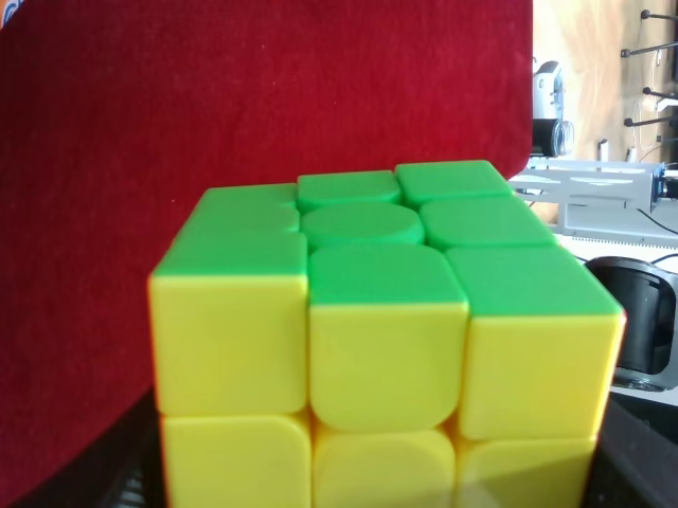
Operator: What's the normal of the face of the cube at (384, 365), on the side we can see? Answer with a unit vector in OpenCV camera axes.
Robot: x=0.03, y=0.38, z=-0.92
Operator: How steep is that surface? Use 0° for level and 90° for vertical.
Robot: 54 deg
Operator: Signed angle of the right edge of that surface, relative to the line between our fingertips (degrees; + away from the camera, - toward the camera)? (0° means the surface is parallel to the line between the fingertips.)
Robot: 2
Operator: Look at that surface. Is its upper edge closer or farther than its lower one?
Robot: Closer
